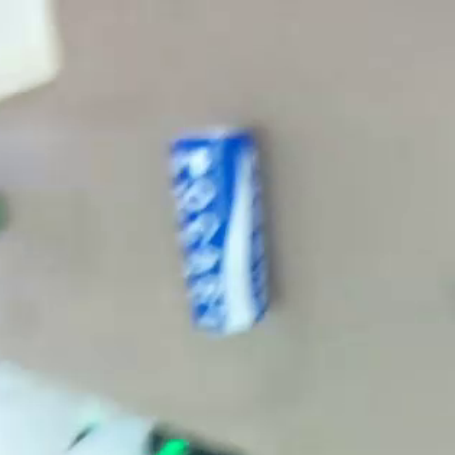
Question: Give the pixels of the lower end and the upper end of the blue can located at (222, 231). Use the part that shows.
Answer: (236, 333) and (209, 129)

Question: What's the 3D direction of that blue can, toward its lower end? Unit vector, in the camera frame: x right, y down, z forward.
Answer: x=0.13, y=0.98, z=0.14

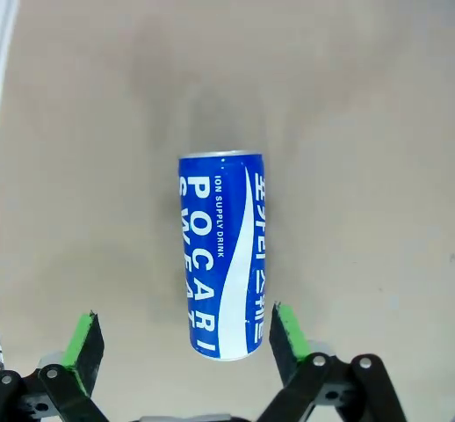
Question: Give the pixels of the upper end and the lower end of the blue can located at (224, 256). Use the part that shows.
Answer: (219, 152) and (226, 360)

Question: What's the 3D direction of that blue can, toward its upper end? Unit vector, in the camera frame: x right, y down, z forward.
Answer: x=-0.04, y=-0.98, z=-0.20

